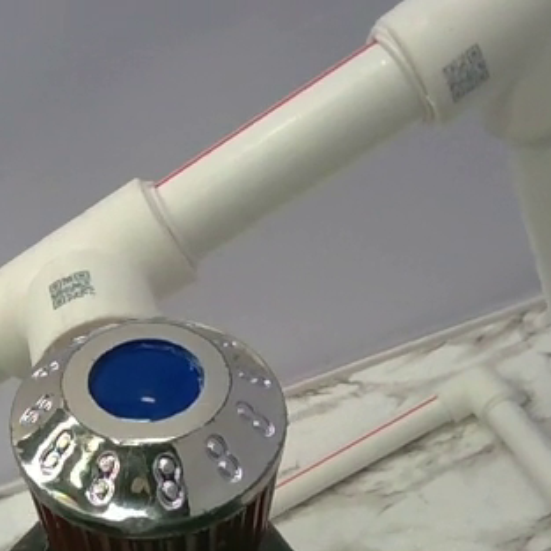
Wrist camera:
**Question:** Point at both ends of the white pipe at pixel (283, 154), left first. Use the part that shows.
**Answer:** (173, 229) and (406, 72)

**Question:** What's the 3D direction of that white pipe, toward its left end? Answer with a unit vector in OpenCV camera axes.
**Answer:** [-0.85, 0.53, -0.03]

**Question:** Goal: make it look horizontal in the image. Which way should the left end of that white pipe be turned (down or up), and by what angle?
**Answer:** Turn it up by 34 degrees.

